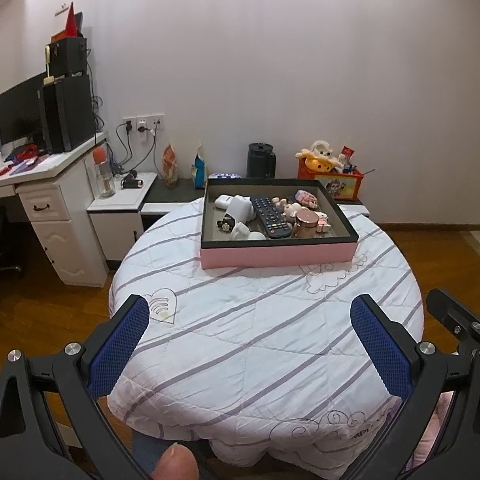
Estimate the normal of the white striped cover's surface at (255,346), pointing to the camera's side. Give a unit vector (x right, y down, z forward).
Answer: (0.03, -0.77, -0.64)
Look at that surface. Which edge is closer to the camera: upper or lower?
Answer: lower
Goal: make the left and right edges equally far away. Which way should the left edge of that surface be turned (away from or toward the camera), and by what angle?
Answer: turn it 5° away from the camera
